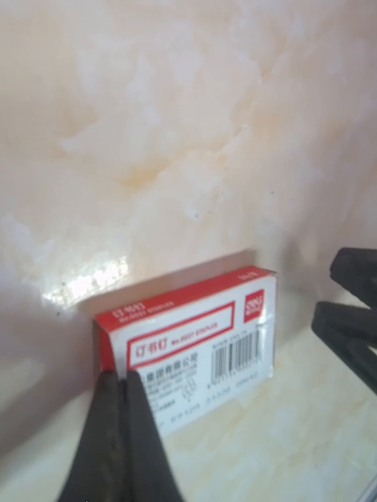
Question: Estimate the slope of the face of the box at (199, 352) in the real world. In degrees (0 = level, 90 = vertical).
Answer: 1 deg

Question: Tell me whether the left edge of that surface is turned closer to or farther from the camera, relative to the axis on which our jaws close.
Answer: closer

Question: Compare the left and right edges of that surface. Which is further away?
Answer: right

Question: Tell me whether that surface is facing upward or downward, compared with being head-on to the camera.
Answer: down

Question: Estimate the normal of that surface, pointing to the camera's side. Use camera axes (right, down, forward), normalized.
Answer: [0.66, 0.24, -0.71]

